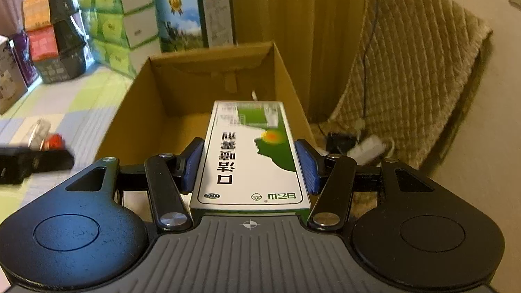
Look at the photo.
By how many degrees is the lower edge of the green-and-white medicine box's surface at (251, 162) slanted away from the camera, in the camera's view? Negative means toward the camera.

-46

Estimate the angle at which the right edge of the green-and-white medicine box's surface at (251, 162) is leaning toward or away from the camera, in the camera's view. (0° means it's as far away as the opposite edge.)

2 deg away from the camera.

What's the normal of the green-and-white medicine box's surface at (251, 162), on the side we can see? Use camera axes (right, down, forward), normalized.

(0.05, -0.76, -0.65)

